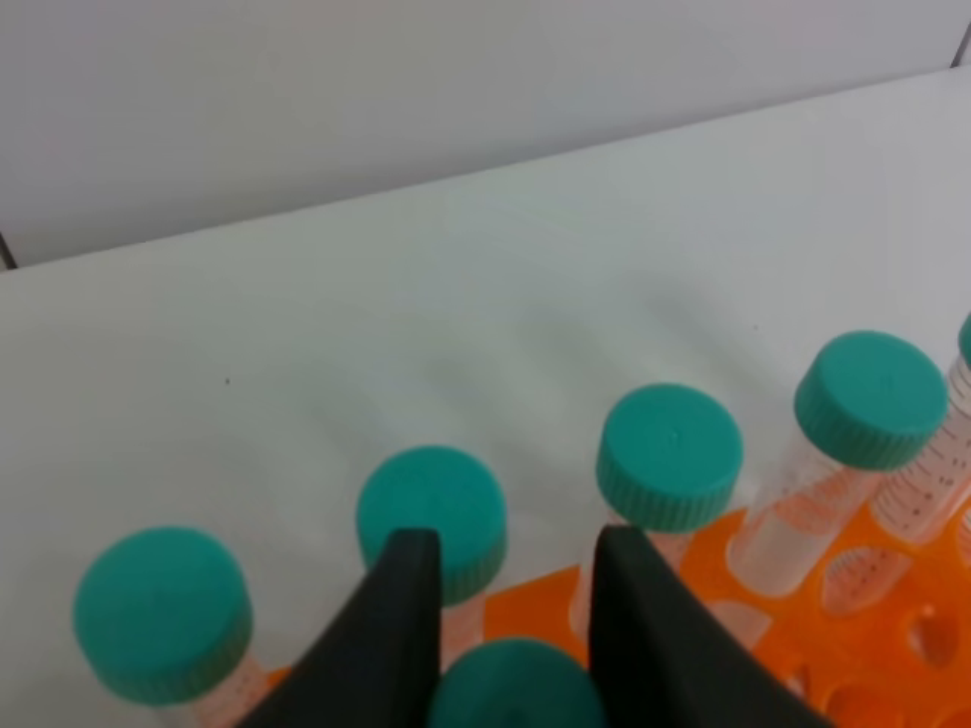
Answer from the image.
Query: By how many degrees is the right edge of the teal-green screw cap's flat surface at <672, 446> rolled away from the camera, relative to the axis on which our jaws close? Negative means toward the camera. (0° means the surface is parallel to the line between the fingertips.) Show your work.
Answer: Normal (right, down, forward): (0.00, -0.63, -0.78)
Line between the fingertips: (1.00, -0.01, -0.01)
Result: 1
